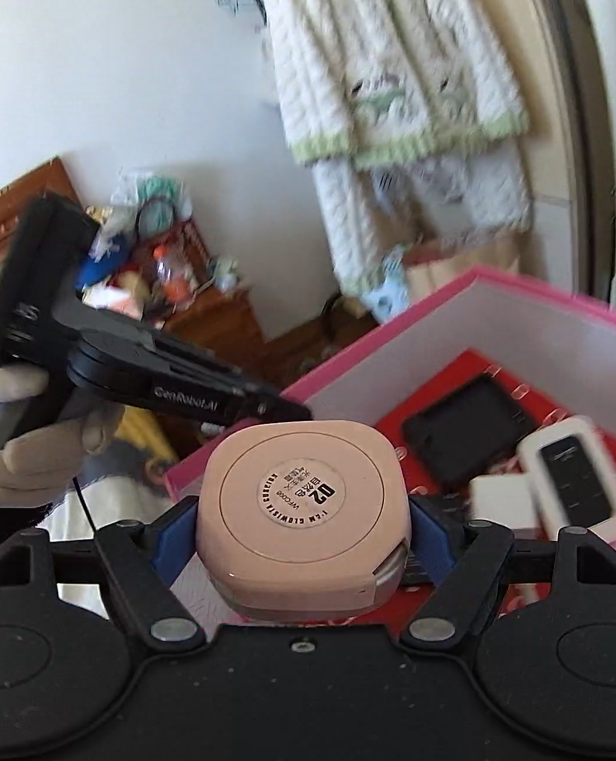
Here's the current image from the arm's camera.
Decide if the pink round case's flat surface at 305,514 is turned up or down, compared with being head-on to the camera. up
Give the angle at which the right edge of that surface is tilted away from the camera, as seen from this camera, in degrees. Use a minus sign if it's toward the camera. -5
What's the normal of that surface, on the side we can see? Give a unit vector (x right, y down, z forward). x=-0.07, y=-0.66, z=-0.75
